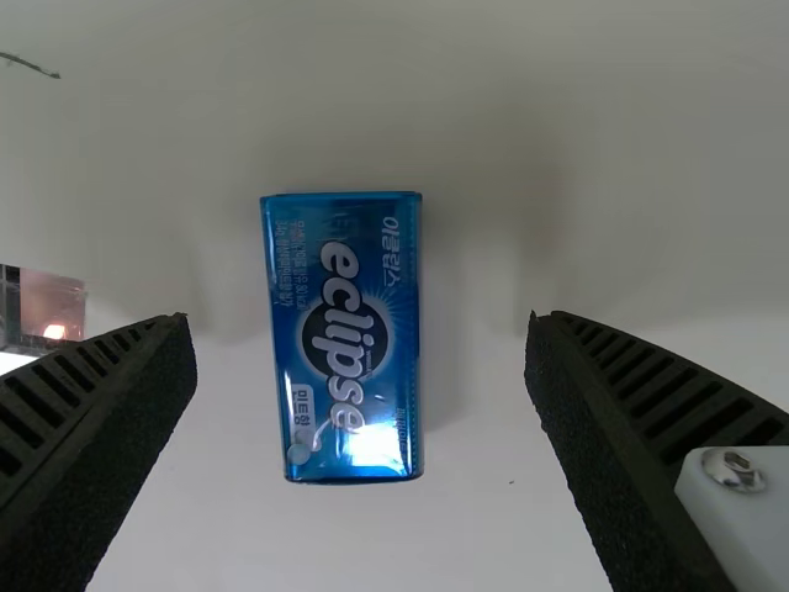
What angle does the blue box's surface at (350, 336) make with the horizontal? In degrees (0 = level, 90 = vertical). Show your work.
Normal (right, down, forward): x=0.02, y=0.21, z=-0.98
Up: x=0.00, y=0.24, z=-0.97
Result: 2°
